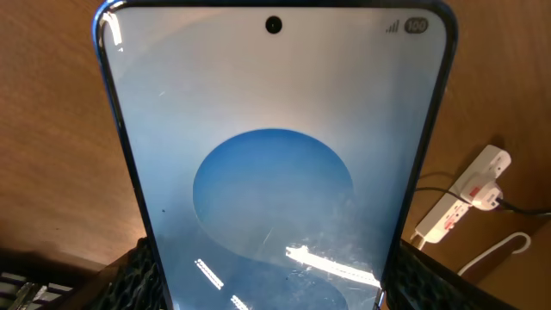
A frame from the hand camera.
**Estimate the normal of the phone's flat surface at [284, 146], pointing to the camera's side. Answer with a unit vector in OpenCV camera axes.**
[-0.03, 0.39, -0.92]

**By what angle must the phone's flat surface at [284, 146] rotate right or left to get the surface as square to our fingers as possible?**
turn it 1° right

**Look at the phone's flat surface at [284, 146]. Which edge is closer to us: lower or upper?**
upper

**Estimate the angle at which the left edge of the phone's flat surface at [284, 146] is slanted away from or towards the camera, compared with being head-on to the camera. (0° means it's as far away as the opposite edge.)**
0°

